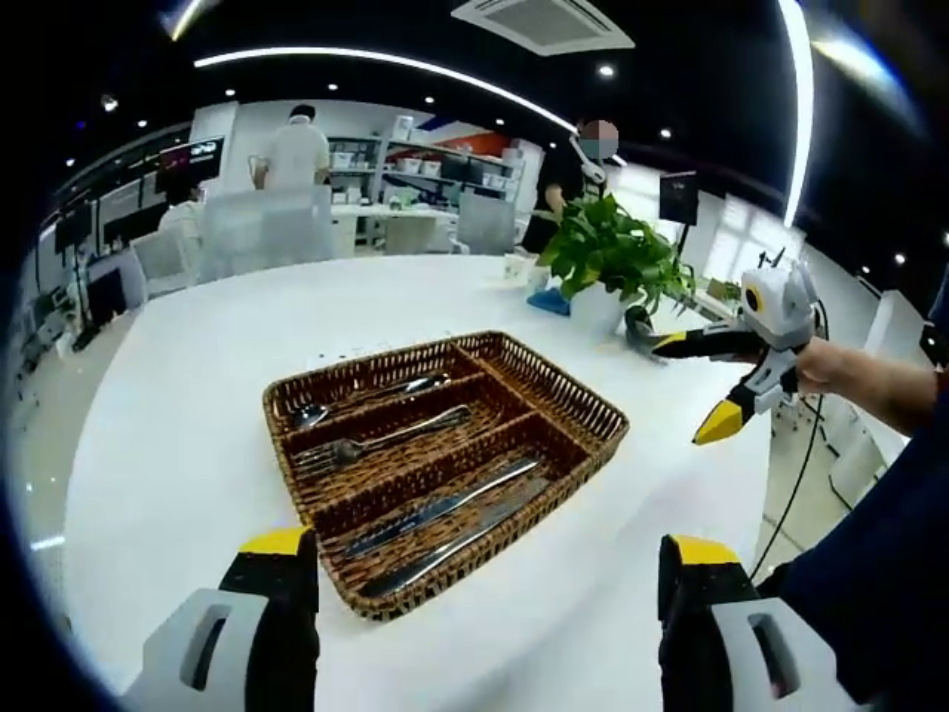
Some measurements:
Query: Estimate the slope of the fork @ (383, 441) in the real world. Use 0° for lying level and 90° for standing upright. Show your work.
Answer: Ends: right (470, 412); left (296, 468)
Axis, left to right (right, down, forward): [0.75, -0.14, 0.64]
Up: [0.18, -0.85, -0.49]
Result: 3 degrees.
